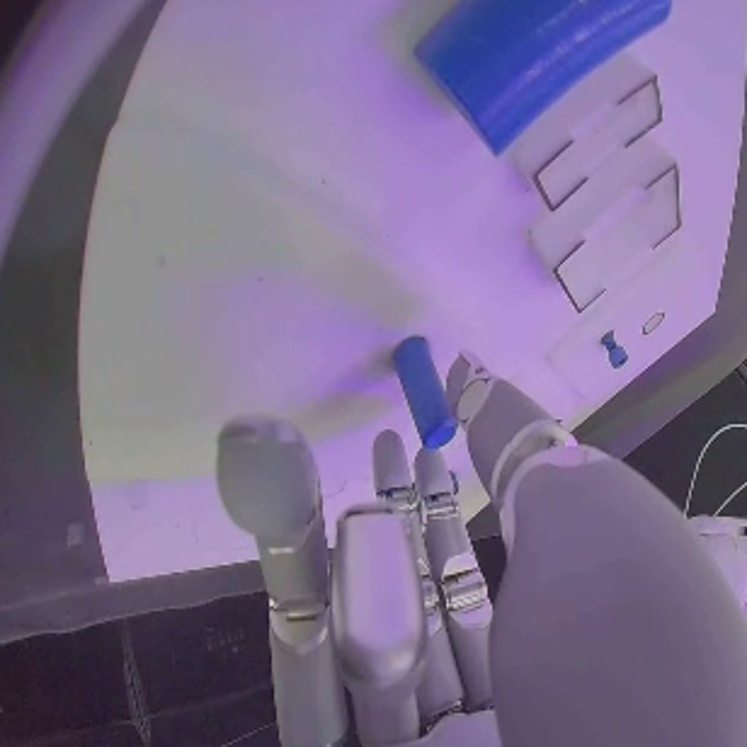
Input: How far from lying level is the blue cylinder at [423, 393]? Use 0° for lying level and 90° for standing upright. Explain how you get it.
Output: Ends: upper [405, 340]; lower [442, 446]
Axis, lower to upper (right, down, forward): (-0.24, -0.70, 0.68)
Up: (0.28, 0.72, -0.63)
Result: 86°
